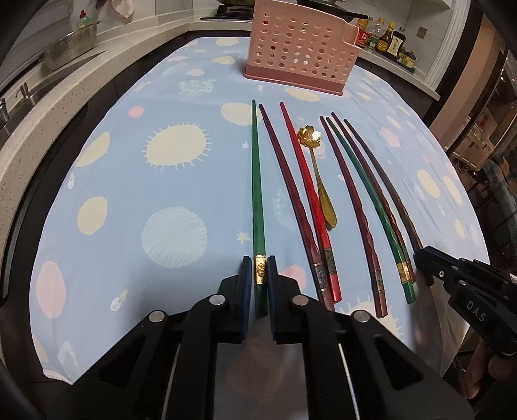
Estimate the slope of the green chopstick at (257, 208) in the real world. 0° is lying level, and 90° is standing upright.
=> 1 deg.
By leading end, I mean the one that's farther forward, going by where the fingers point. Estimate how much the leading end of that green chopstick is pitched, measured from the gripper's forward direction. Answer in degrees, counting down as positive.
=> -44
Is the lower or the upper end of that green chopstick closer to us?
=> Lower.
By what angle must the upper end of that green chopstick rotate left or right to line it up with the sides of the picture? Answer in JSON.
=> {"turn": "right", "degrees": 2}
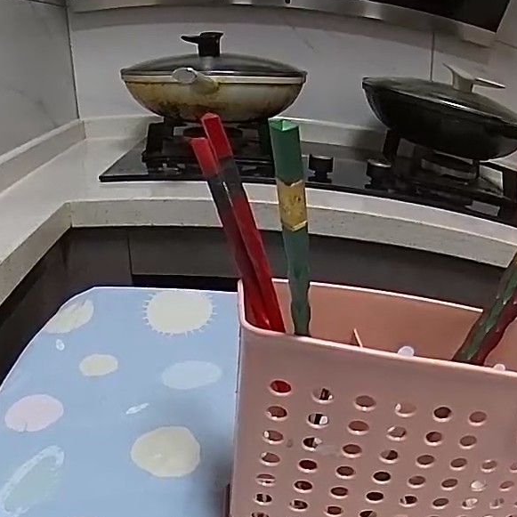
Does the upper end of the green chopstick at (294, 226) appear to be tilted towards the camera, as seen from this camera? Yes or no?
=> Yes.
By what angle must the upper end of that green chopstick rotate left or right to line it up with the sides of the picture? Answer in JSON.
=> {"turn": "right", "degrees": 5}
